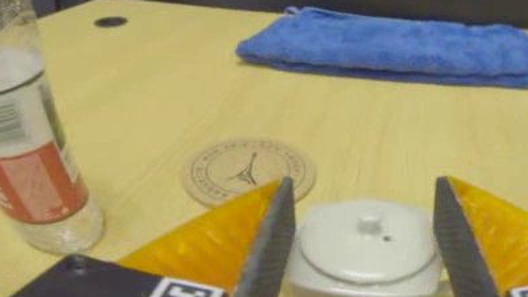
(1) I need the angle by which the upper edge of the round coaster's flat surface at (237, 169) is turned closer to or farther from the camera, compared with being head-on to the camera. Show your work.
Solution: Normal (right, down, forward): x=-0.04, y=-0.81, z=-0.58
Result: Farther by 51°
